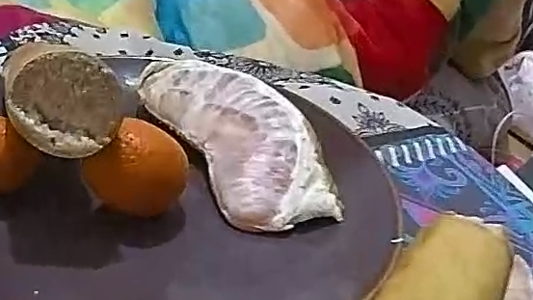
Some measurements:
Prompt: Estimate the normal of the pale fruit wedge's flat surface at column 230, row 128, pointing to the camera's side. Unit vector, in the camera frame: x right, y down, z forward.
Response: [-0.12, -0.68, -0.73]

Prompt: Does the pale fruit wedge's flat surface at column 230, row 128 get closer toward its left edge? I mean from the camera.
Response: no

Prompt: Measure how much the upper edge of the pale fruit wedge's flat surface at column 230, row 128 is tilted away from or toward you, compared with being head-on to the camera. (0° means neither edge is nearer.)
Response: 45° away from me

